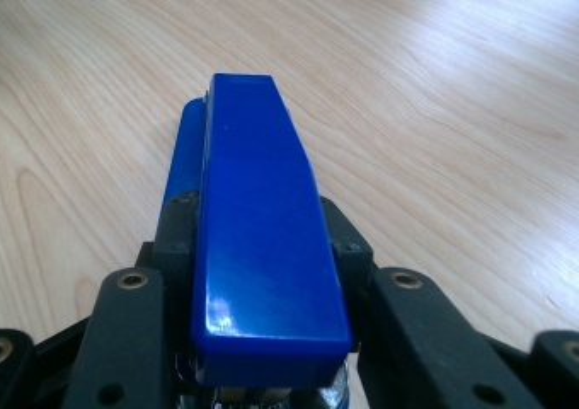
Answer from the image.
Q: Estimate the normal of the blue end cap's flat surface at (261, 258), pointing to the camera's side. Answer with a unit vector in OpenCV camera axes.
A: (0.16, -0.70, -0.69)
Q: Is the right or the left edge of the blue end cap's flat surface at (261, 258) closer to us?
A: left
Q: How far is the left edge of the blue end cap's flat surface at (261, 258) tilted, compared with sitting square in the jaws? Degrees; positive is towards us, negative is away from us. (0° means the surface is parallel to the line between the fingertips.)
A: 1
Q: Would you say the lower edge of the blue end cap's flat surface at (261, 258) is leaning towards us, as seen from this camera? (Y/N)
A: Y
